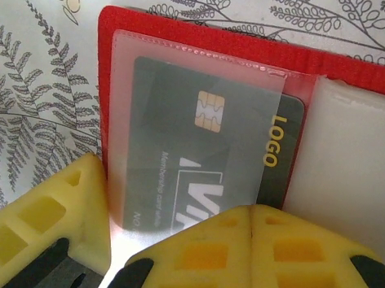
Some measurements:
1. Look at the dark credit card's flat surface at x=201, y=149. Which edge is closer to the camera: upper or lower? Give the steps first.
Normal (right, down, forward): x=-0.53, y=0.37, z=-0.76
Result: Upper
